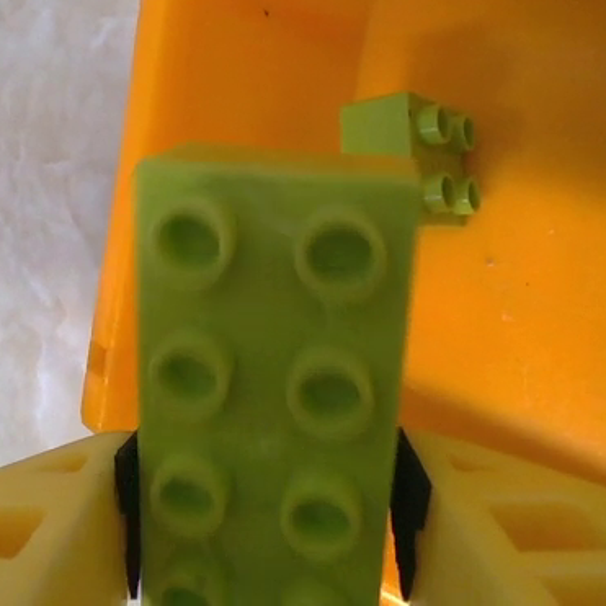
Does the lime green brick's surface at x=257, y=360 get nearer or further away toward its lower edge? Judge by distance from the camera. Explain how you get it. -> Normal (right, down, forward): [-0.05, 0.37, -0.93]
Result: further away
